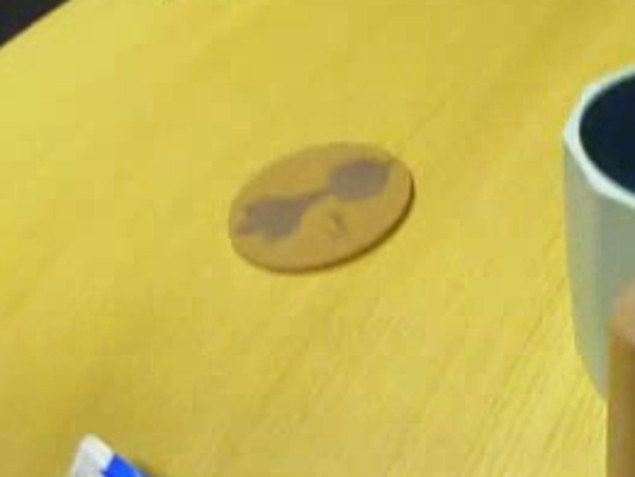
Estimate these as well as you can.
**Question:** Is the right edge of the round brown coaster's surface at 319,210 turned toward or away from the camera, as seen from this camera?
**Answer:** toward

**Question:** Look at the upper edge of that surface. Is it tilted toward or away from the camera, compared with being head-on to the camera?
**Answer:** away

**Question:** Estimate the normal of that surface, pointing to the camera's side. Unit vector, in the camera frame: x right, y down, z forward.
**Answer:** [-0.27, -0.70, -0.66]

